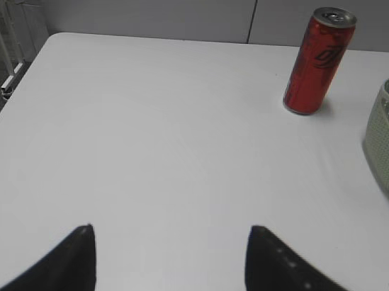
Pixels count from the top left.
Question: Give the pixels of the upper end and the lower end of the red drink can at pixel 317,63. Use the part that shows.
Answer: 340,8 and 296,113

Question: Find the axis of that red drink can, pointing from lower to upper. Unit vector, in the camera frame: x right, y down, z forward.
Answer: (0.08, -0.66, -0.74)

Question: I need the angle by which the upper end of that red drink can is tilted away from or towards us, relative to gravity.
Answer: 3 deg towards us.

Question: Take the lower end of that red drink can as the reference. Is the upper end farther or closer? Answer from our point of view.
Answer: Closer.

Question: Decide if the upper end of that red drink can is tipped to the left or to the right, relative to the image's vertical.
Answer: To the right.

